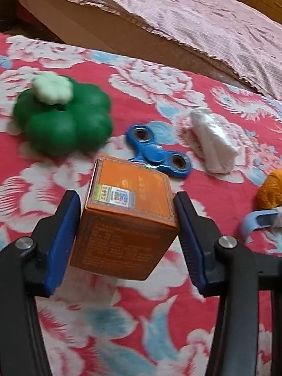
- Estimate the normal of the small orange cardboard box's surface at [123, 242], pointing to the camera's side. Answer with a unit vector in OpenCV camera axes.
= x=0.05, y=0.59, z=-0.81
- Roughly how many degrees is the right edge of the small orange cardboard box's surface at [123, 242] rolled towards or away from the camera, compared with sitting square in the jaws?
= 0°
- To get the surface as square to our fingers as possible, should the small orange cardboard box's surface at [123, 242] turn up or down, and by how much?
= Turn it up by 8°
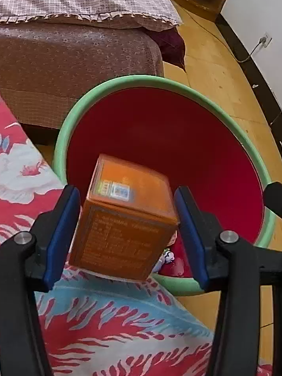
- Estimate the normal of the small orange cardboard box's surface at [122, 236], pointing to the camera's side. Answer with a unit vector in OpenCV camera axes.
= x=0.02, y=0.50, z=-0.87
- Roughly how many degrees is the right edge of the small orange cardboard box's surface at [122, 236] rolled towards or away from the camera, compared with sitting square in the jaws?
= Towards by 2°
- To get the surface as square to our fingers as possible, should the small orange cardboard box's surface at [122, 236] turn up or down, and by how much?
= Turn it up by 1°
